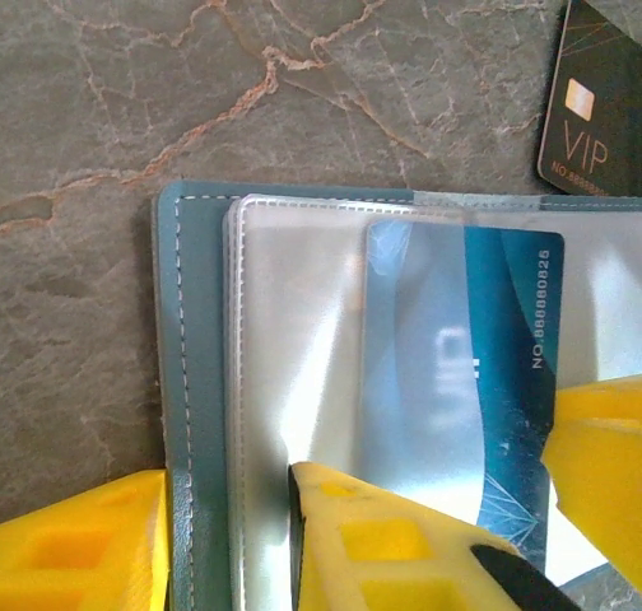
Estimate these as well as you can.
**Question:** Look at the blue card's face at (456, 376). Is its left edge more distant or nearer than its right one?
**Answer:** Nearer.

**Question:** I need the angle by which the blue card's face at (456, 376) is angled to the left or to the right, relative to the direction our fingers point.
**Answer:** To the right by 24°.

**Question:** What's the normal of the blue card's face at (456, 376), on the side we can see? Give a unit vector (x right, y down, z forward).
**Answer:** [0.51, -0.02, -0.86]

